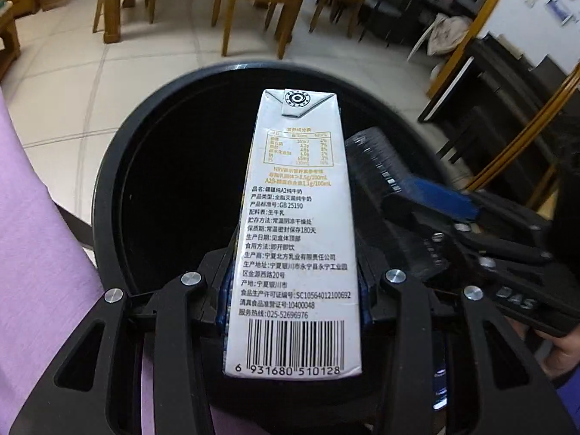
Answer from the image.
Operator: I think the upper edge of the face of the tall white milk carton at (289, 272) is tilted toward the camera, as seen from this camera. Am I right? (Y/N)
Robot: N
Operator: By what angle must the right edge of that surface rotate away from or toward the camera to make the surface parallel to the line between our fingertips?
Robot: Turn it 3° toward the camera.
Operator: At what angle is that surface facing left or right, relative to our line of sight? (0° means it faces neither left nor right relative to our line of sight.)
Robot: 3° right.
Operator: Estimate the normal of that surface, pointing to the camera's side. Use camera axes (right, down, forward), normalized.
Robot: (0.05, -0.47, -0.88)
